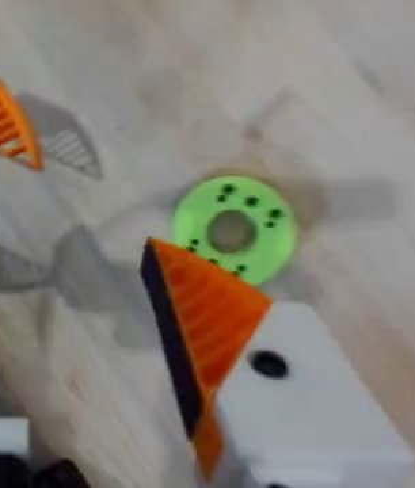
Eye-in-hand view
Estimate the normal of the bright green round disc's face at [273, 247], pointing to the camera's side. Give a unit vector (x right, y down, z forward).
[0.05, 0.10, -0.99]
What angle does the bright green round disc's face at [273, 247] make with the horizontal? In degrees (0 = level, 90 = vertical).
1°
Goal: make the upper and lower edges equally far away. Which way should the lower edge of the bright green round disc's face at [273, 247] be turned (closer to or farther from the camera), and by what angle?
turn it 6° closer to the camera
